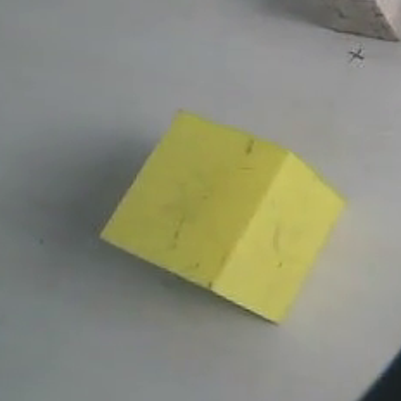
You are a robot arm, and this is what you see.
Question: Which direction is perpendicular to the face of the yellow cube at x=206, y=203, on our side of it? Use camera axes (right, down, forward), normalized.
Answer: x=-0.49, y=-0.35, z=-0.80

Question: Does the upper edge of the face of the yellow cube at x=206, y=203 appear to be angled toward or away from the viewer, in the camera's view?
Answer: Away from the viewer.

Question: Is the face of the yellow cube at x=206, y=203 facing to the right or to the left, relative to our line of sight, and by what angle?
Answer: 31° to the left.

